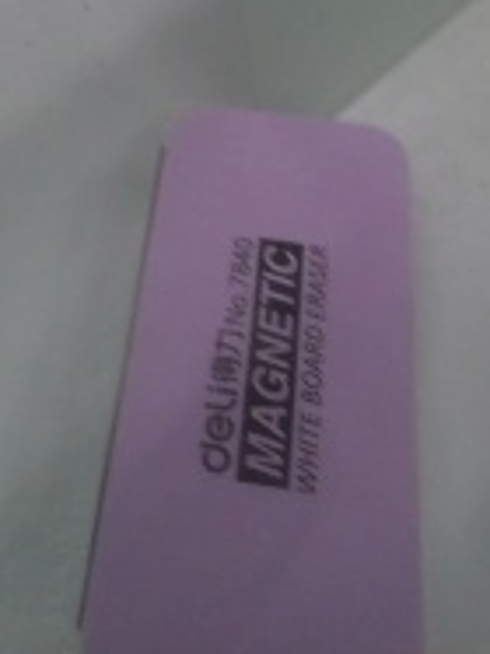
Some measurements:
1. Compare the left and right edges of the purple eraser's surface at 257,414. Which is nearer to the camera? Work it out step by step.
Normal (right, down, forward): (0.14, -0.38, -0.91)
Result: left
